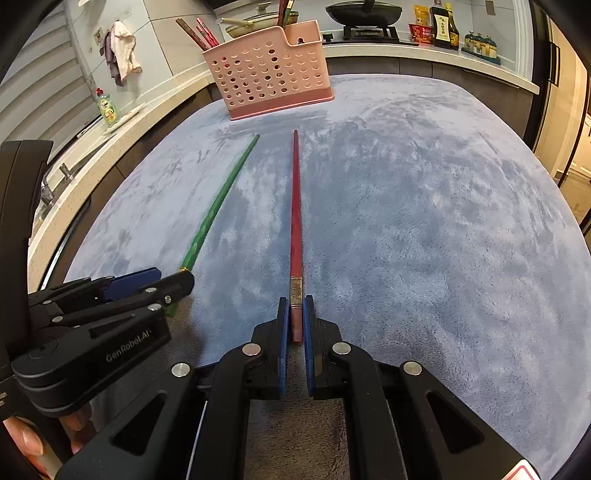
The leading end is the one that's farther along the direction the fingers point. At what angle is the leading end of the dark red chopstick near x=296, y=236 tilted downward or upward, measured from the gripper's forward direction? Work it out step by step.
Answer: Ends: upper x=296, y=130; lower x=296, y=343
Axis, lower to upper (right, down, forward): x=0.00, y=-0.78, z=0.62
Fingers: x=0.00, y=-0.22, z=0.98
Result: 39 deg up
